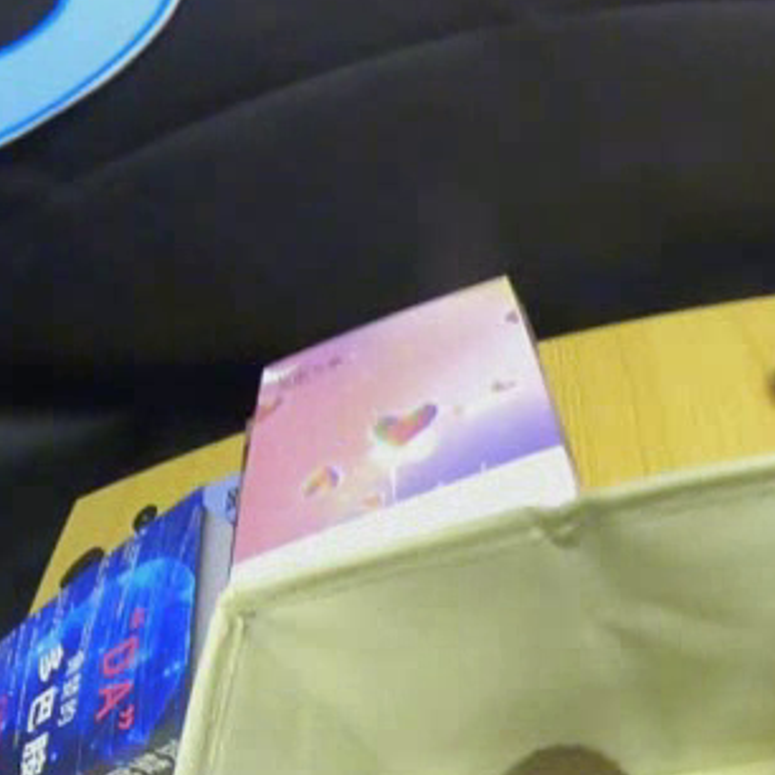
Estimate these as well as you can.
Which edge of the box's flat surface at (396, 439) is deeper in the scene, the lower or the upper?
upper
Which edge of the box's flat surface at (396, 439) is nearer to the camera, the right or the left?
right
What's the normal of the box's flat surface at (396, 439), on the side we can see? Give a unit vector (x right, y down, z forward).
(-0.51, -0.70, -0.50)
